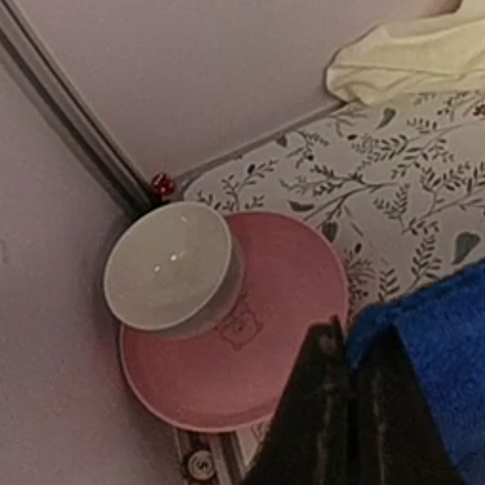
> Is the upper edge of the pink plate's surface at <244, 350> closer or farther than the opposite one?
farther
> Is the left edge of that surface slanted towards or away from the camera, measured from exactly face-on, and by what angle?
away from the camera by 26°
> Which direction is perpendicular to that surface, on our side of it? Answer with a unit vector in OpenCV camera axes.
[-0.40, -0.51, -0.76]
